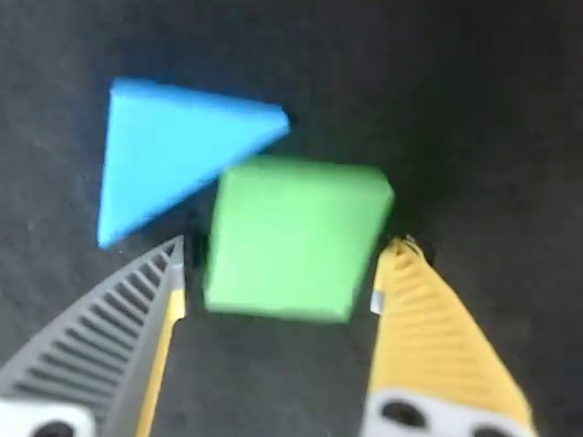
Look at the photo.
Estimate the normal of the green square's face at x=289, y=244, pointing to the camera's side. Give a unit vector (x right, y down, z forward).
x=0.18, y=0.54, z=-0.83
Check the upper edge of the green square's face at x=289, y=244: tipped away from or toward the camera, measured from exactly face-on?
Toward the camera.
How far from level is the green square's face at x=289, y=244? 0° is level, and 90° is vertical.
0°.
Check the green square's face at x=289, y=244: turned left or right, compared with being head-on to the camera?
Right.
